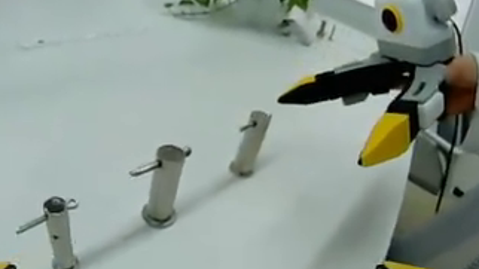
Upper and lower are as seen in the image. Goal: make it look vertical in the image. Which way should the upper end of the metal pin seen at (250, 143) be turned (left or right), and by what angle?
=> turn it left by 20 degrees
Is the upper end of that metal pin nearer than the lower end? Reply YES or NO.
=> YES
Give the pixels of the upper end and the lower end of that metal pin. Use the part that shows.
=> (262, 111) and (239, 175)
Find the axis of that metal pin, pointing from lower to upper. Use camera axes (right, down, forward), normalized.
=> (0.27, -0.83, -0.49)
